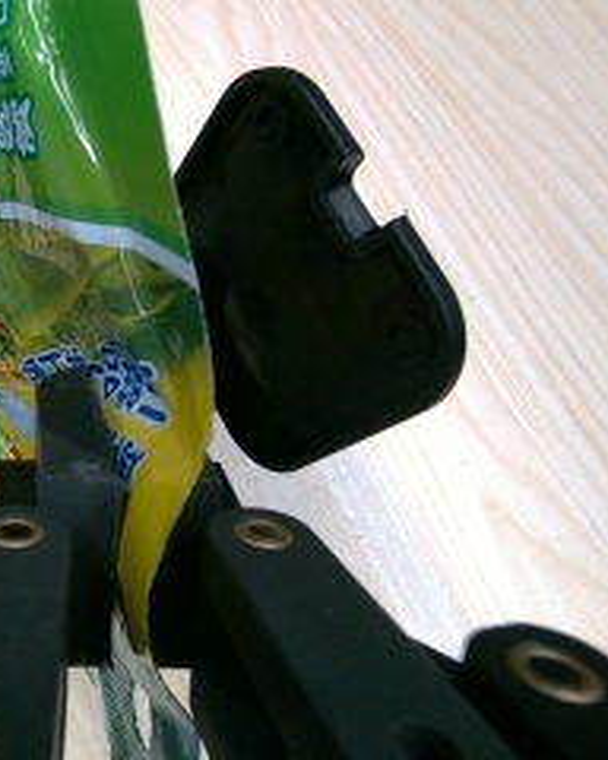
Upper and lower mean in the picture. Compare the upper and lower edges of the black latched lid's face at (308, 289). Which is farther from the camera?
lower
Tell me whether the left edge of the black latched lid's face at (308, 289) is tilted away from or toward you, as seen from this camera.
away
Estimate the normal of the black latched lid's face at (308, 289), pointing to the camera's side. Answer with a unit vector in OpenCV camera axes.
[-0.72, 0.27, -0.64]
